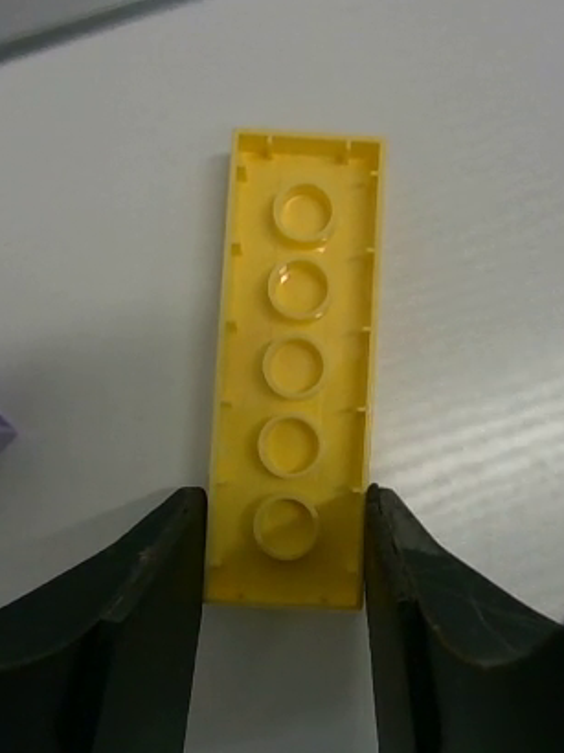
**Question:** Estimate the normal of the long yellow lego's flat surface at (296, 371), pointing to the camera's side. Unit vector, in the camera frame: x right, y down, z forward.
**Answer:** x=0.00, y=-0.15, z=-0.99

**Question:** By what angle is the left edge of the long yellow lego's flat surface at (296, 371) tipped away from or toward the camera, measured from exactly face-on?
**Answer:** toward the camera by 1°

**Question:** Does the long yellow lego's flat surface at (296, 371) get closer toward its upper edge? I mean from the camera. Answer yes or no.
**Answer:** no

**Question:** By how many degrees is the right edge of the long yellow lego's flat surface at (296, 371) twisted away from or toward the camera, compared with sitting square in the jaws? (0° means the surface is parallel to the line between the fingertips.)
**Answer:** away from the camera by 3°

